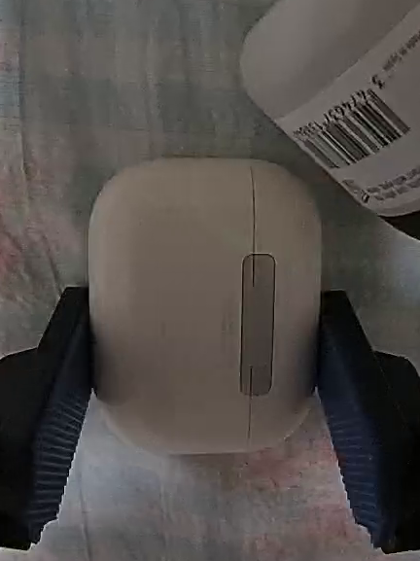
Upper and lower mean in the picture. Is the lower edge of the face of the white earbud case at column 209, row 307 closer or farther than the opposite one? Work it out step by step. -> Normal (right, down, forward): (0.03, 0.11, -0.99)
Result: farther
